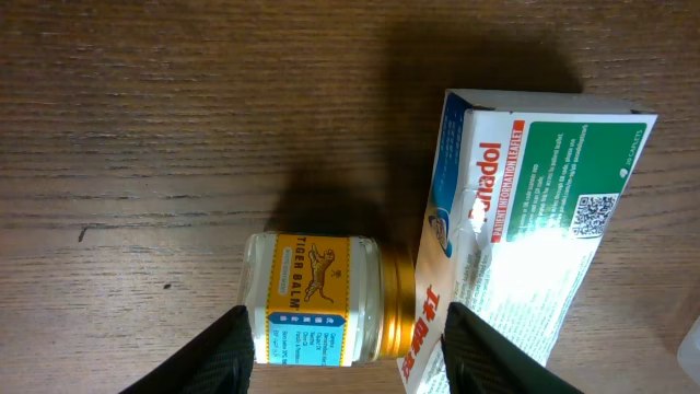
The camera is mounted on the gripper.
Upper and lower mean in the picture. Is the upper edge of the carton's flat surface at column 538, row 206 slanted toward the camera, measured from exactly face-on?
Yes
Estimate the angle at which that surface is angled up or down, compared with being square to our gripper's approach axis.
1° up
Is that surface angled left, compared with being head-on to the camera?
No
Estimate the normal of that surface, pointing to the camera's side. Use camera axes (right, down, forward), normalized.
x=0.08, y=0.43, z=-0.90
